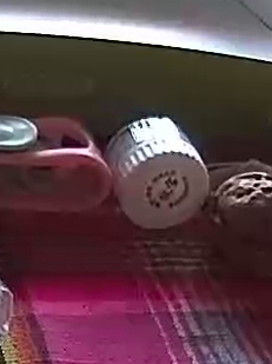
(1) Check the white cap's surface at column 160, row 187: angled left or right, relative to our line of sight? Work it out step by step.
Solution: Normal (right, down, forward): (0.27, 0.54, -0.80)
Result: right
